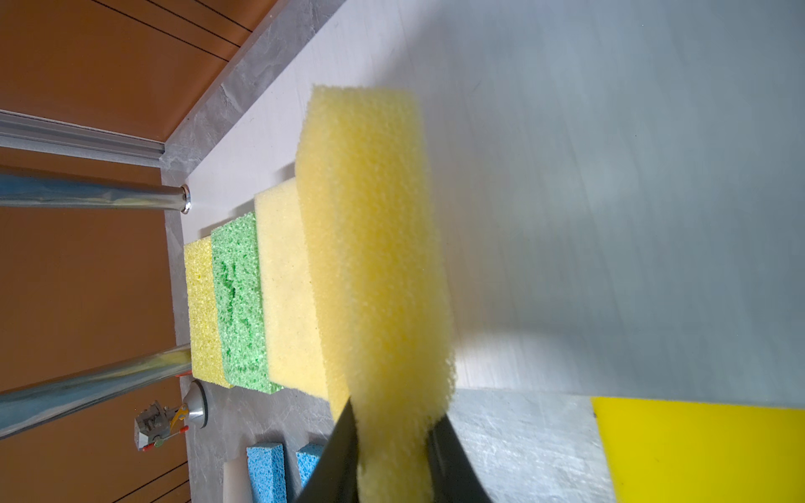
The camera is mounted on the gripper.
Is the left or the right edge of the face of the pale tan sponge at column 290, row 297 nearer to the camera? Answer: The right edge
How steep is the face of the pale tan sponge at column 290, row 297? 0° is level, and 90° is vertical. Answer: 0 deg
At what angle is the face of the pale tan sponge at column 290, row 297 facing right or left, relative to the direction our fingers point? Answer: Left by 41 deg
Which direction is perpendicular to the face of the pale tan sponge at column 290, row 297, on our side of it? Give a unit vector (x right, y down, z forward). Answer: x=-0.58, y=0.06, z=-0.81
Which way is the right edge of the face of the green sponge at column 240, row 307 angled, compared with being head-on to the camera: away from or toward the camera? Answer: Toward the camera
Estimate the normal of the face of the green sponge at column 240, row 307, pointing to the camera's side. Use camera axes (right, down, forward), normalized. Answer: x=-0.58, y=0.05, z=-0.82
